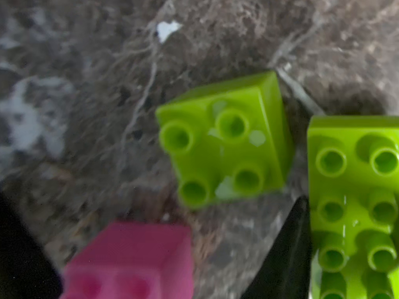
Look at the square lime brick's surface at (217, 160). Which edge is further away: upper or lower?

The lower edge.

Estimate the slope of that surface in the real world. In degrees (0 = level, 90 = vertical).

4 degrees.

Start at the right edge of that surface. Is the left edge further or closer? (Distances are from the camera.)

Further.

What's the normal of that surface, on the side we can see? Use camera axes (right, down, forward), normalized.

x=-0.39, y=0.43, z=-0.81

